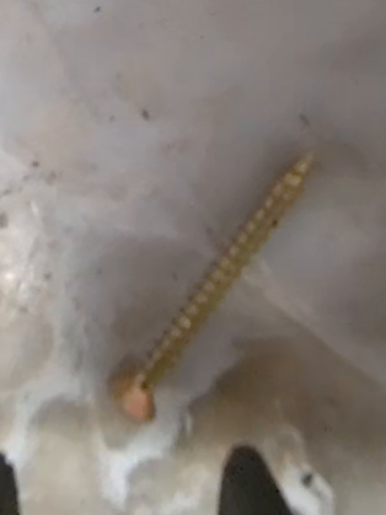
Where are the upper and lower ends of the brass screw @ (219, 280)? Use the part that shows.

(311, 156) and (122, 409)

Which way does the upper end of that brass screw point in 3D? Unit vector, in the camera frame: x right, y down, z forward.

[0.58, -0.71, -0.40]

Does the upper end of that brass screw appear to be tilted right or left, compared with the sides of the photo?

right

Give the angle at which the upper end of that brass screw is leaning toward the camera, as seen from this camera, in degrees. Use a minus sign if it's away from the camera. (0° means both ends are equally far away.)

24

